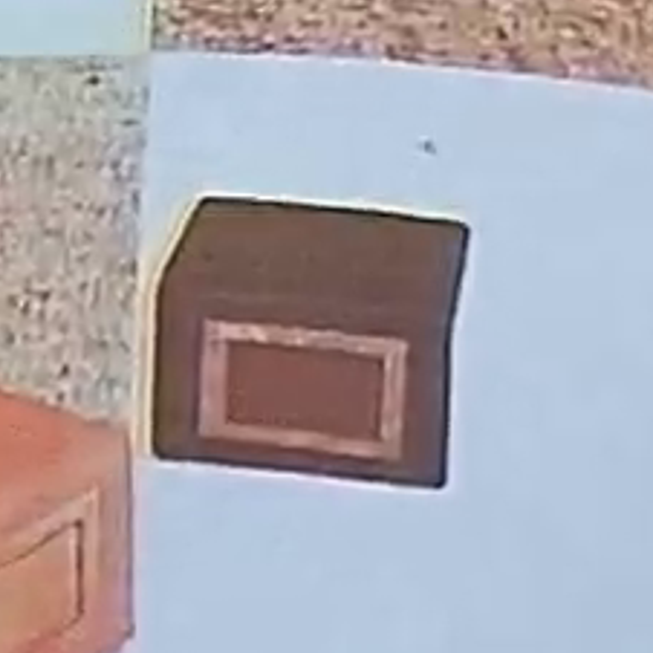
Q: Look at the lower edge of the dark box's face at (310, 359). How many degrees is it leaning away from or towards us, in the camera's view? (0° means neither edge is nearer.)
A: towards by 34°
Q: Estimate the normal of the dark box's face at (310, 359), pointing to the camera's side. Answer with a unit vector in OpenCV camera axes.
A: [0.06, -0.57, -0.82]
